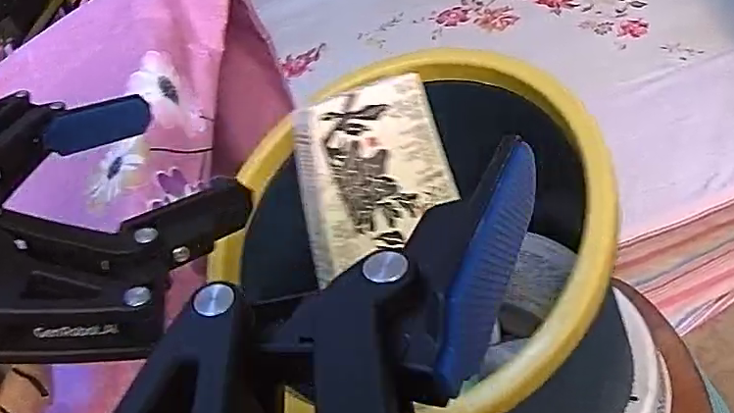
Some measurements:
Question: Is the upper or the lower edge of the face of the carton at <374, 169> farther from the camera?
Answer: upper

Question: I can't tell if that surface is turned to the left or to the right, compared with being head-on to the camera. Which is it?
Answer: left

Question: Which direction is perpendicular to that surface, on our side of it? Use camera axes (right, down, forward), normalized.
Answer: x=-0.32, y=-0.16, z=-0.93

